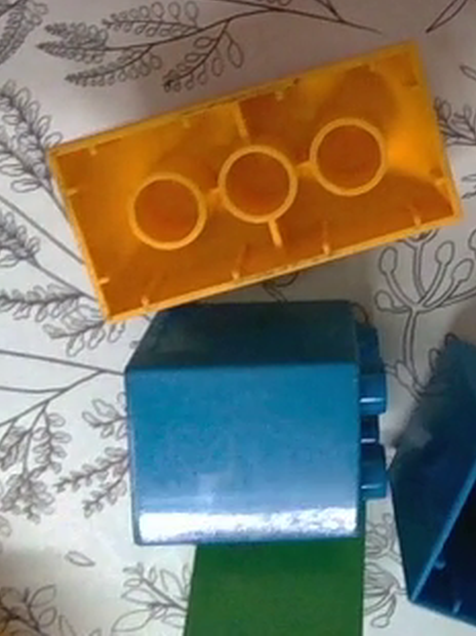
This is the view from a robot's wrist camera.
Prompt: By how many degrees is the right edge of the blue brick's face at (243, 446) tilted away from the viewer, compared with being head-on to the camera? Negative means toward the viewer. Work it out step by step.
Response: Normal (right, down, forward): x=-0.08, y=0.34, z=-0.94
Result: -4

